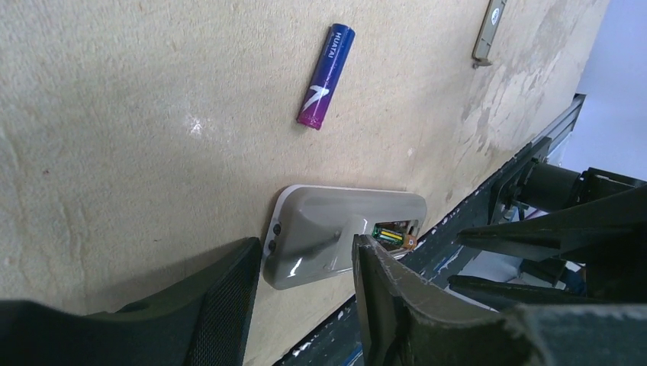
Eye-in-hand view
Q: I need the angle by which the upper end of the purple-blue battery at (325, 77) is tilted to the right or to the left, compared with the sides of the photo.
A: 21° right
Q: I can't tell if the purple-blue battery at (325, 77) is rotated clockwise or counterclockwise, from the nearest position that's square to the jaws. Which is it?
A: CW
